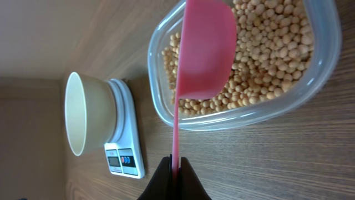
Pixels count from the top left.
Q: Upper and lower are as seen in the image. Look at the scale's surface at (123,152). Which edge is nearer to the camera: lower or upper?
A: The upper edge.
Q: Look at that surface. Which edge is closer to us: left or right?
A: The right edge.
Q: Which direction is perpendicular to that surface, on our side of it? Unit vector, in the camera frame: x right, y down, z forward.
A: x=-0.72, y=0.11, z=-0.69
